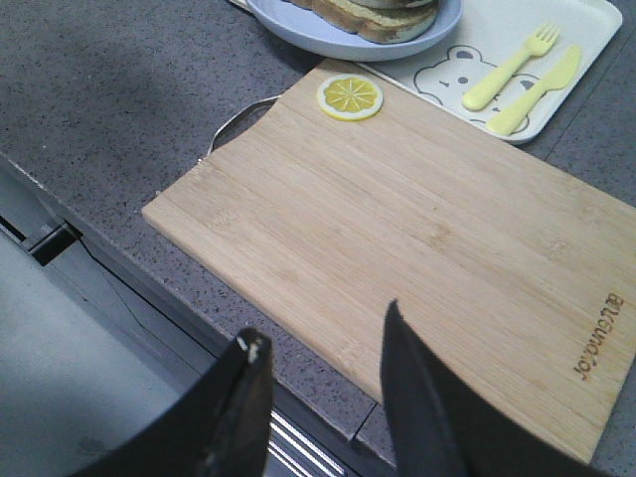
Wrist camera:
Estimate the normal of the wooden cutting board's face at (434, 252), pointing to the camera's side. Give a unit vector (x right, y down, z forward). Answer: [0.03, -0.53, -0.85]
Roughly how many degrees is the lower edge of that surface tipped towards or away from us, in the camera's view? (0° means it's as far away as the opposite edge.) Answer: Towards by 31 deg.
